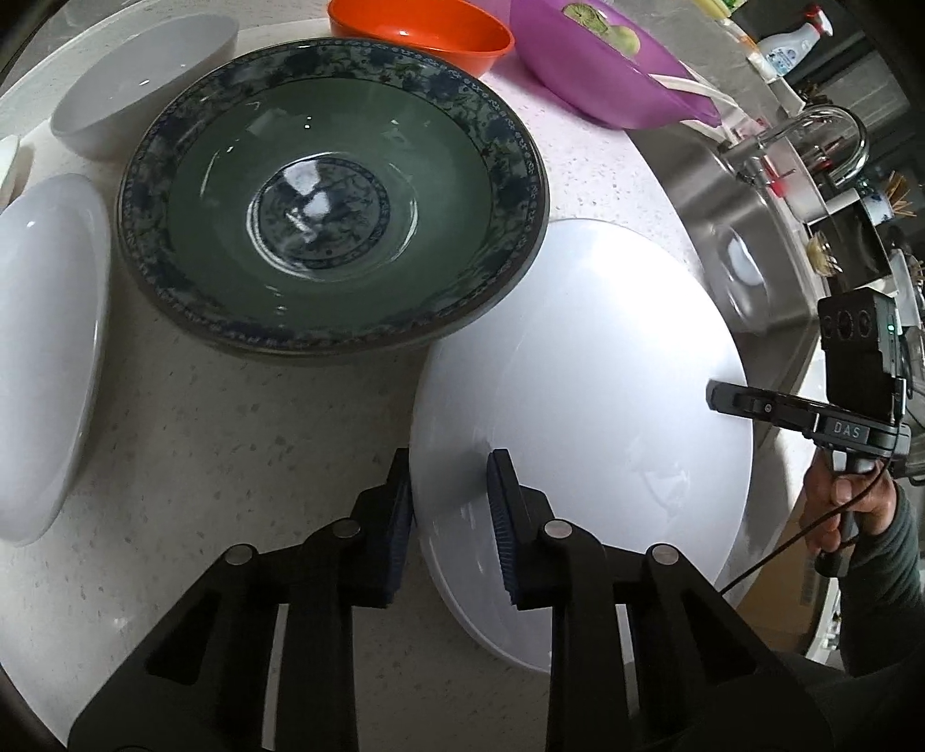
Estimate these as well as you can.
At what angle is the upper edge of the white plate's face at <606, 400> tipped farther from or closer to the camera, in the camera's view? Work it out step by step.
Normal (right, down, forward): [0.34, -0.13, -0.93]
Result: farther by 6°
